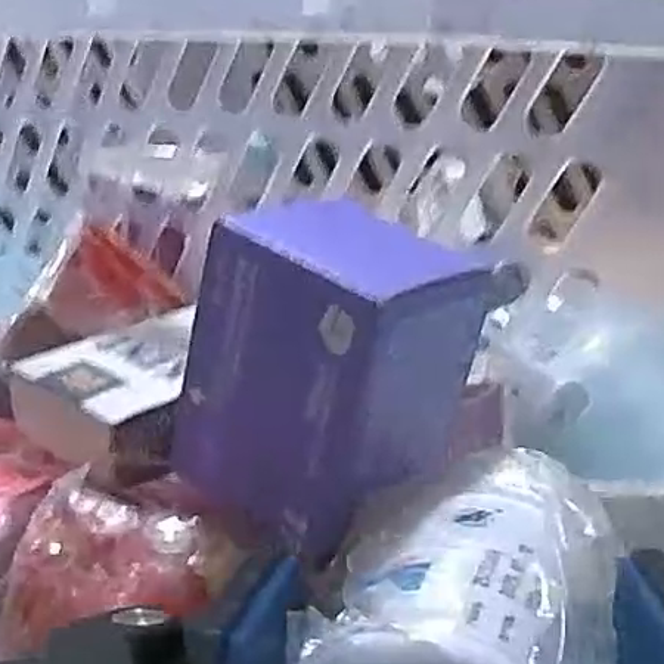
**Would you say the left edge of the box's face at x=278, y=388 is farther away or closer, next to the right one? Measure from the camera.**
Farther away

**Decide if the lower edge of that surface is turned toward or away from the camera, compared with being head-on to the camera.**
Away

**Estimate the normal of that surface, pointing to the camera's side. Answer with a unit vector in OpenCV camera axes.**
x=-0.57, y=0.14, z=-0.81

